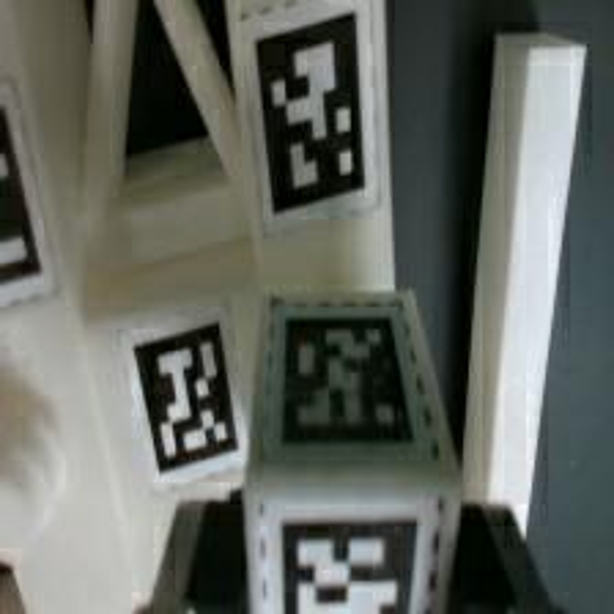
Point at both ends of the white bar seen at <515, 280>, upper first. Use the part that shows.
<539, 33> and <491, 514>

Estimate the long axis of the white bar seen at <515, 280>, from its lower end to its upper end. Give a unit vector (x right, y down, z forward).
x=-0.03, y=-0.91, z=-0.41

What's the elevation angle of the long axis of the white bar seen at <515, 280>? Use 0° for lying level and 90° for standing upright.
0 degrees

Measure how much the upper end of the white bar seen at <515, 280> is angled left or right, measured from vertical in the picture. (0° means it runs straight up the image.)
Right by 6 degrees

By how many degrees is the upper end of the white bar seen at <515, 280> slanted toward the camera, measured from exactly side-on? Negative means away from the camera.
23

